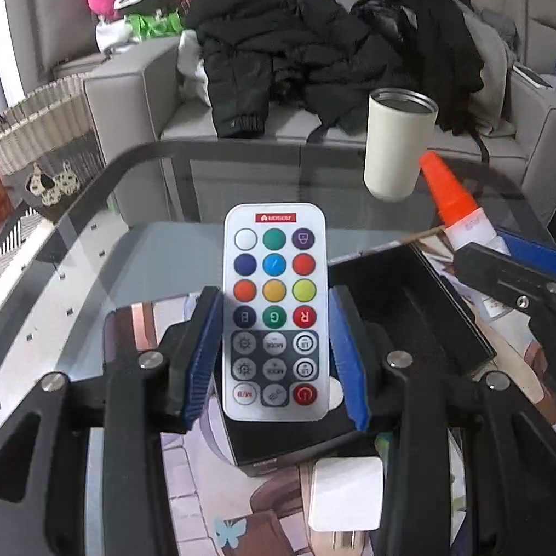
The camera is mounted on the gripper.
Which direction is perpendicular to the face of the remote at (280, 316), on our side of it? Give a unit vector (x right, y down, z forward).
[-0.02, -0.13, -0.99]
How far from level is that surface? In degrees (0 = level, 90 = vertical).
33 degrees.
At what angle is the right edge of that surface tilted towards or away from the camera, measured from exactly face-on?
0 degrees.
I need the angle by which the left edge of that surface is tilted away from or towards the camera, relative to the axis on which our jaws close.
2 degrees away.
